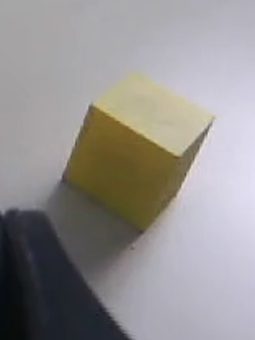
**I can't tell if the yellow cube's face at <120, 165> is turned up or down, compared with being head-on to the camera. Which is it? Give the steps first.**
Normal (right, down, forward): [-0.49, 0.47, -0.73]
Result: Down

